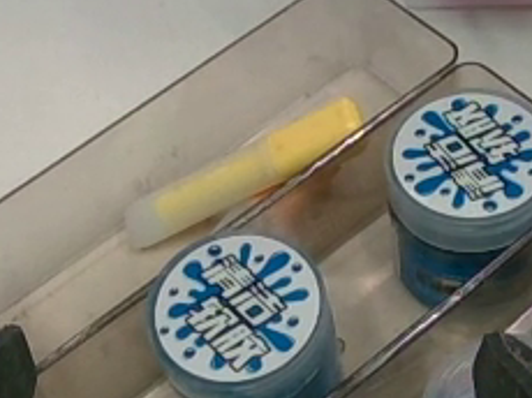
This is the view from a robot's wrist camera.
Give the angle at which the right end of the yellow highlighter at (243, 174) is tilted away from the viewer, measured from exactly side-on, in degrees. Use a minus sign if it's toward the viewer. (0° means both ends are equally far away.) -22
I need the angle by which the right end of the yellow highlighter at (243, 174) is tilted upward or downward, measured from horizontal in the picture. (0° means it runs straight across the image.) 28° up.
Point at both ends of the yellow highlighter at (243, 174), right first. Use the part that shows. (359, 112) and (127, 236)
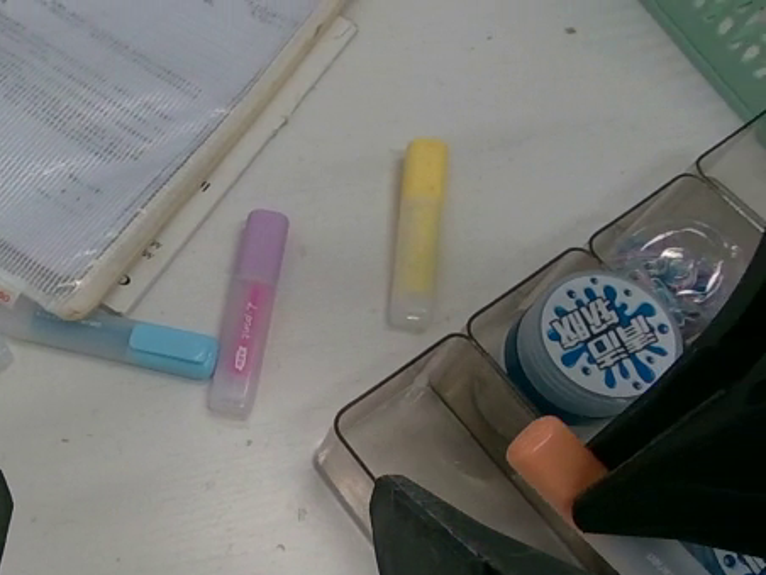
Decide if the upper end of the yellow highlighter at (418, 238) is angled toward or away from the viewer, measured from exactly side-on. Away.
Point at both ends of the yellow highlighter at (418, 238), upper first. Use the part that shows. (428, 139) and (409, 331)
